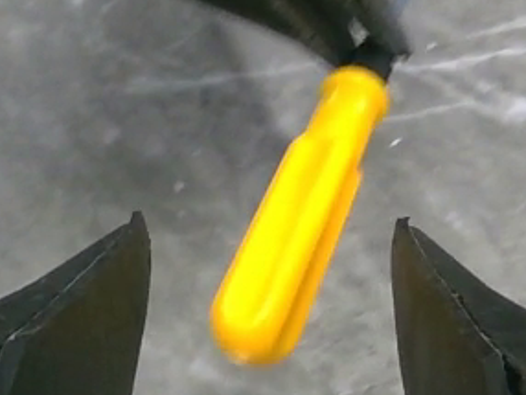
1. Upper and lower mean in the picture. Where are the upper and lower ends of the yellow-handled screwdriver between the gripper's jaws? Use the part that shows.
x=376, y=42 and x=240, y=362
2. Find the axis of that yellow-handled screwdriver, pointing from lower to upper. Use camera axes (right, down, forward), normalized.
[0.35, -0.73, 0.58]
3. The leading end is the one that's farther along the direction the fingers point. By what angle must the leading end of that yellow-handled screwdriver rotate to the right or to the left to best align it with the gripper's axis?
Turn it 19° left.
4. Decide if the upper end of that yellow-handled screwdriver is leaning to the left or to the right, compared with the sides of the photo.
Right.
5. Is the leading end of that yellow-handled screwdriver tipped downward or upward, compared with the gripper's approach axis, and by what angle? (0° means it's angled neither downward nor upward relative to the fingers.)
3° down.
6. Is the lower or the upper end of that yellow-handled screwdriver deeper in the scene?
Upper.
